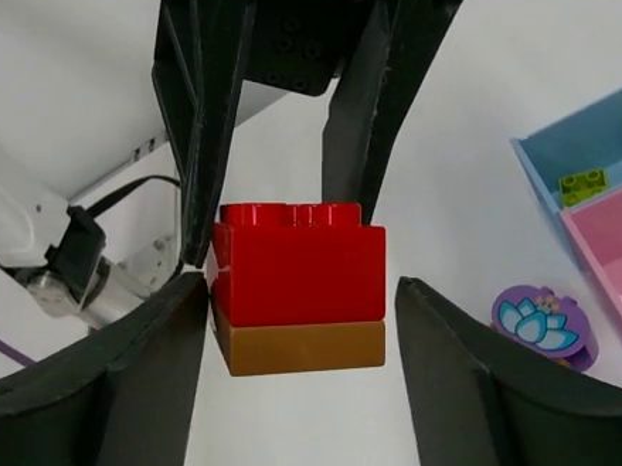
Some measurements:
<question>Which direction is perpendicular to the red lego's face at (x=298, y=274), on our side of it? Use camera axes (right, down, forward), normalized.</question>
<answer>(0.21, 0.06, -0.97)</answer>
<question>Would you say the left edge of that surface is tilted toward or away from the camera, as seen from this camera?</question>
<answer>toward the camera</answer>
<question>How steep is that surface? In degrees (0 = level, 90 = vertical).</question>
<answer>60°</answer>
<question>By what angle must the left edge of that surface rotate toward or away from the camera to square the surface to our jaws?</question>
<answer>turn it 12° away from the camera</answer>
